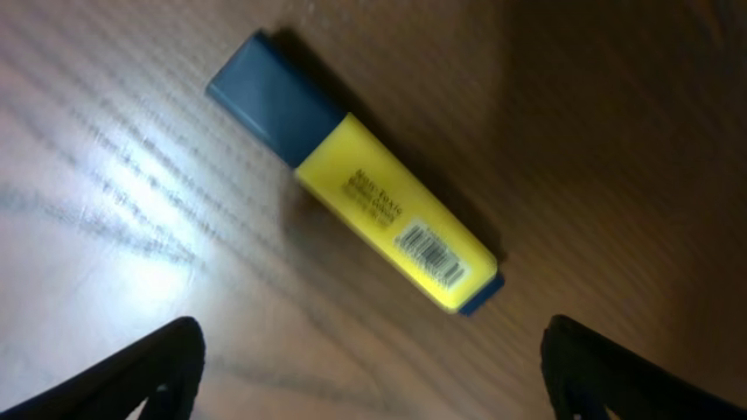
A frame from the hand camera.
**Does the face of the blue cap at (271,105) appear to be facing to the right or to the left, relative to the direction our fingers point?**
Right

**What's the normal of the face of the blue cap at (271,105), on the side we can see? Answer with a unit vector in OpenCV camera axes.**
x=0.14, y=0.31, z=-0.94

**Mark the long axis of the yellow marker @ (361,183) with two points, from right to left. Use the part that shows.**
(487,301) and (230,60)

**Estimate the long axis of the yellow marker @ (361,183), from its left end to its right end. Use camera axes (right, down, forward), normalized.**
x=0.70, y=0.64, z=0.32

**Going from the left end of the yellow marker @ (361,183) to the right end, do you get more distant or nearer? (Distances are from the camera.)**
More distant

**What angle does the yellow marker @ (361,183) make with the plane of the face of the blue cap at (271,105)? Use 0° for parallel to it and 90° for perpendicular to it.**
0 degrees

